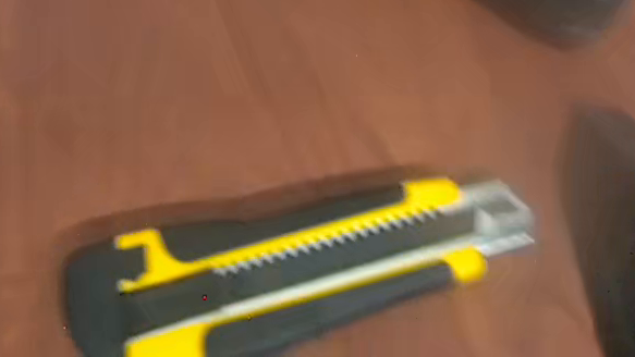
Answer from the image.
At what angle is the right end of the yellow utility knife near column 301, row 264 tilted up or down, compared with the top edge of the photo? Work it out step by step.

Ends: right column 532, row 218; left column 65, row 311
Result: 11° up

